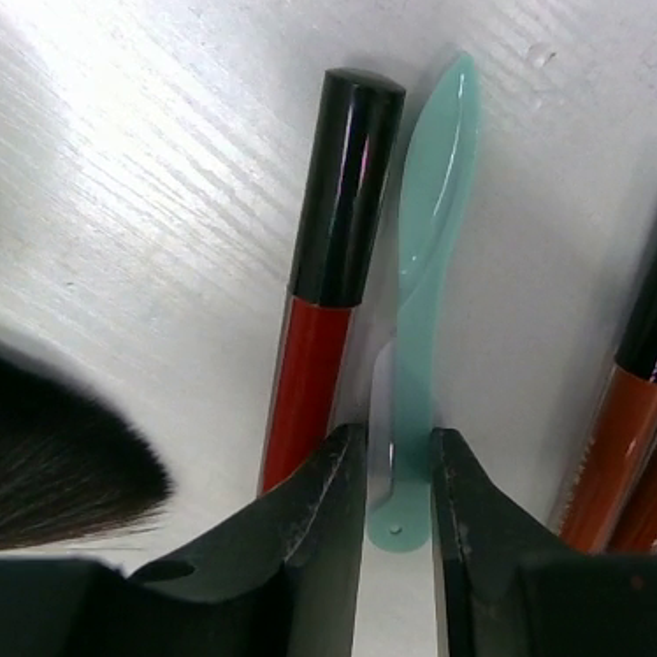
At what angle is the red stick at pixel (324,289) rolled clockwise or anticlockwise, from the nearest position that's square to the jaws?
clockwise by 16 degrees
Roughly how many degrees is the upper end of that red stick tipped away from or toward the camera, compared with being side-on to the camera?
toward the camera by 27 degrees
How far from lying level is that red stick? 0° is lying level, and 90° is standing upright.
1 degree
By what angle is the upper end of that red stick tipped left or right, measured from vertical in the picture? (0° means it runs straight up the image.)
right by 12 degrees
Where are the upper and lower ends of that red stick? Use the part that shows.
(371,75) and (280,495)
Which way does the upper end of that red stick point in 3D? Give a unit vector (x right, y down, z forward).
(0.20, -0.87, -0.46)
